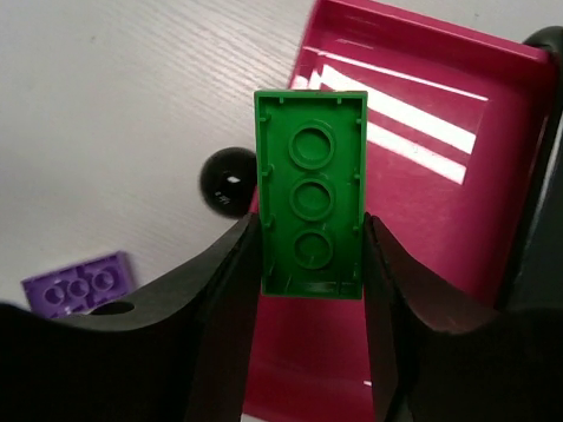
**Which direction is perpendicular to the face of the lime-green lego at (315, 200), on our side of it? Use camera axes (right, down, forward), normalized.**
[-0.18, 0.25, -0.95]

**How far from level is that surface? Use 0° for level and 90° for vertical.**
14°

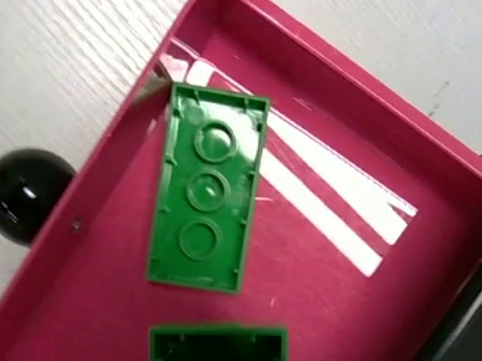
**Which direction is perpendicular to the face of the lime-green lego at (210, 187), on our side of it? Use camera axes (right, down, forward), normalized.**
[0.13, 0.02, -0.99]

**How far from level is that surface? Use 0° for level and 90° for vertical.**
1°

